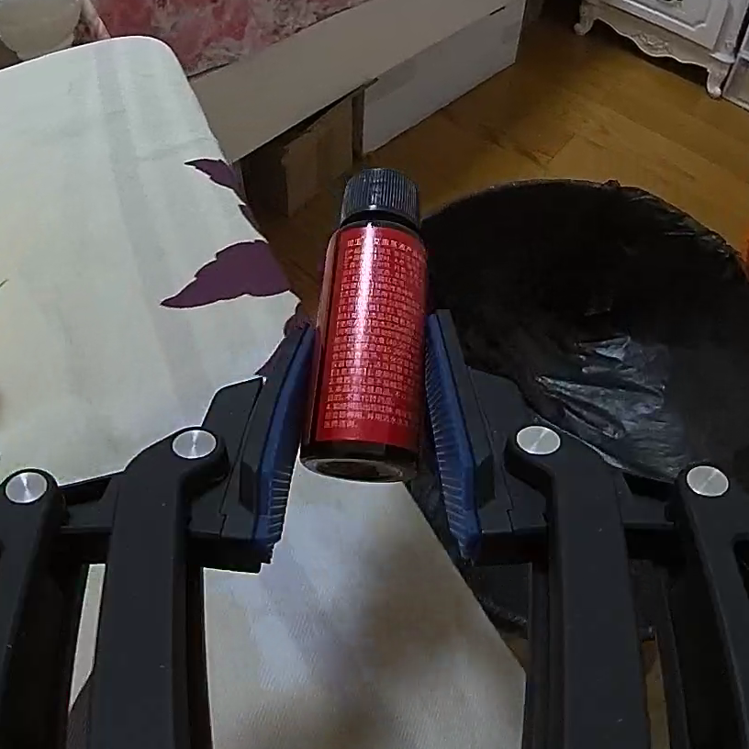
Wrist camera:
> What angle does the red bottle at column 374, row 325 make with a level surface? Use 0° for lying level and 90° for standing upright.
7°
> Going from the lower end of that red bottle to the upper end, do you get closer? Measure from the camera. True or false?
False
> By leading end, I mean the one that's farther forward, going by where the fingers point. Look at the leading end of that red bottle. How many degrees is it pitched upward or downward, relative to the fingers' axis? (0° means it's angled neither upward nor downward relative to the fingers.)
Up by 35°
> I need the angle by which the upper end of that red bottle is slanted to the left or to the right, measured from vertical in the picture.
Right by 7°
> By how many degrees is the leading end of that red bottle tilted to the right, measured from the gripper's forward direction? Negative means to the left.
8
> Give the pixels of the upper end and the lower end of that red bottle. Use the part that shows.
column 392, row 169 and column 355, row 480
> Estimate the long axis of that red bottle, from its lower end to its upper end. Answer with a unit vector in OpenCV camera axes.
x=0.10, y=-0.92, z=0.38
